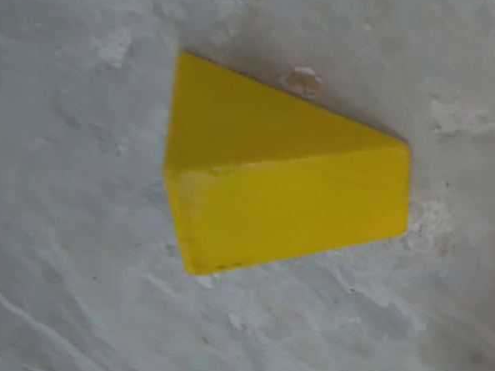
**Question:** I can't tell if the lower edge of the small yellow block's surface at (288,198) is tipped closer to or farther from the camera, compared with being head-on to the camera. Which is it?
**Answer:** farther

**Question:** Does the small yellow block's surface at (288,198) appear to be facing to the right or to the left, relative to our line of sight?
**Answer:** right

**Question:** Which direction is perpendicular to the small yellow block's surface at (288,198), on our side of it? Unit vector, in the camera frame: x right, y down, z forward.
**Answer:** x=0.08, y=0.57, z=-0.82

